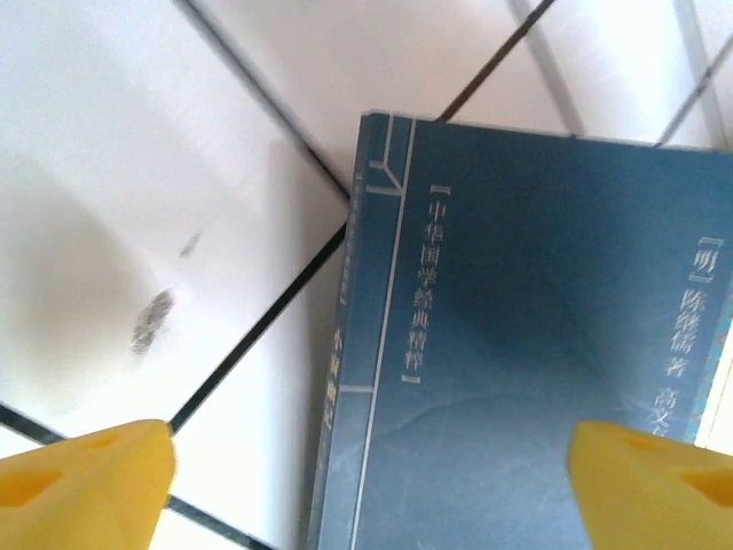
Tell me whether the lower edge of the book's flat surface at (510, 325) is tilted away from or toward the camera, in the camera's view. away
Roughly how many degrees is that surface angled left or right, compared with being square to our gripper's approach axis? 1° left
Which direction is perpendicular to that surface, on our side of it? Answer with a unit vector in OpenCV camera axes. [-0.01, 0.17, -0.99]
